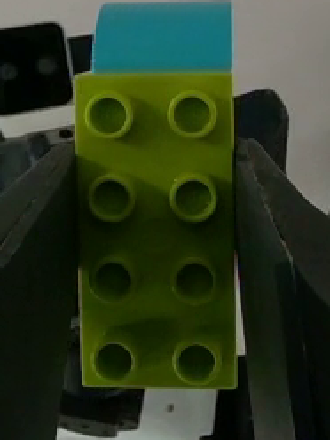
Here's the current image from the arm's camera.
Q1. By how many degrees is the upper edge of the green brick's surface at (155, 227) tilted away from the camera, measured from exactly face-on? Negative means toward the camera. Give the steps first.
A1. Normal (right, down, forward): (-0.04, 0.22, -0.98)
Result: -13

